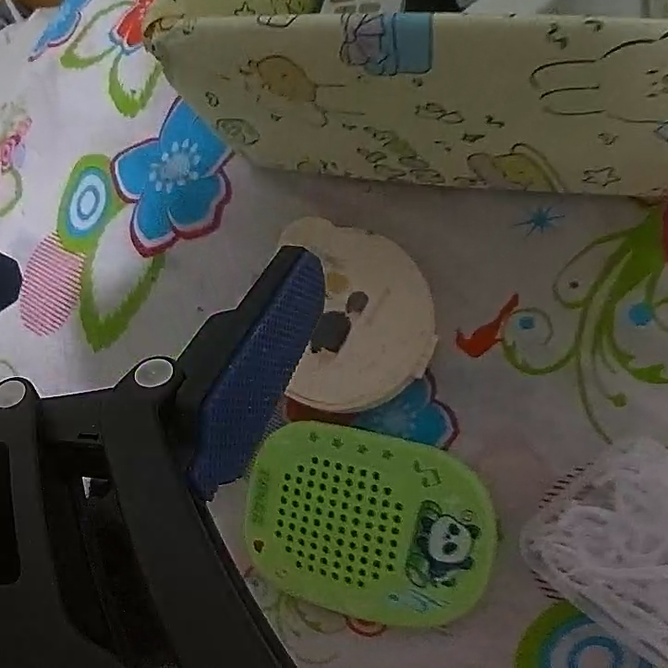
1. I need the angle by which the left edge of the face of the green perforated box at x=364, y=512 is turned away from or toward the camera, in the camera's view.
Away from the camera by 20°.
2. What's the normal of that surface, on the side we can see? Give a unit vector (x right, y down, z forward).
(-0.38, -0.23, -0.90)
